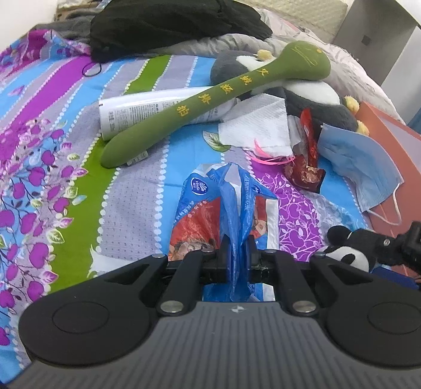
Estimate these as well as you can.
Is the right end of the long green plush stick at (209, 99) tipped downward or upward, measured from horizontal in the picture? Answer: Up.
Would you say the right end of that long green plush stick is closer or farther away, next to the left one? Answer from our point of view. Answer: Farther away.
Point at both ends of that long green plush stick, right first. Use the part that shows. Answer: (325, 52) and (101, 164)
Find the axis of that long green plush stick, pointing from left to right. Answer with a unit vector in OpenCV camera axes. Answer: x=0.79, y=-0.57, z=0.22
